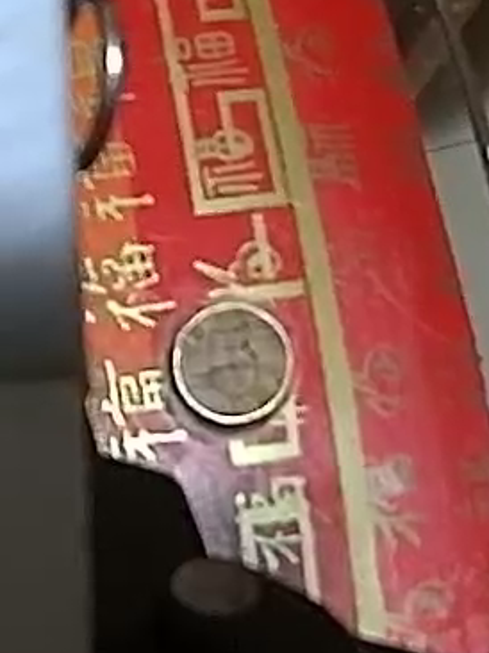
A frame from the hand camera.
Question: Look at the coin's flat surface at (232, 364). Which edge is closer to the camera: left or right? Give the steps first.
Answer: Normal (right, down, forward): [0.17, -0.28, -0.94]
Result: the left edge

